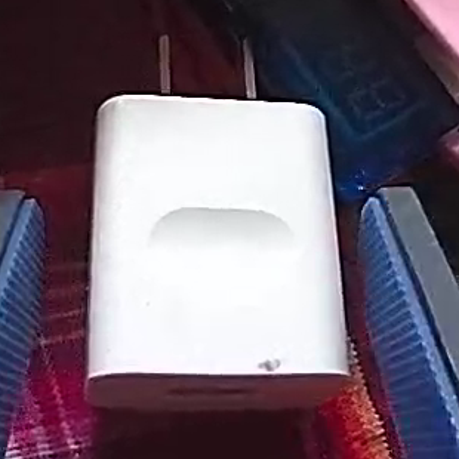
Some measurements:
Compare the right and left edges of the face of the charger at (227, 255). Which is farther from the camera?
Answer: right
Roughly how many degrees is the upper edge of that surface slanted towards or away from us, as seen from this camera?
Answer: 23 deg away
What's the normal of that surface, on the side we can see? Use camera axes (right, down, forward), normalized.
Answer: [0.19, -0.41, -0.89]
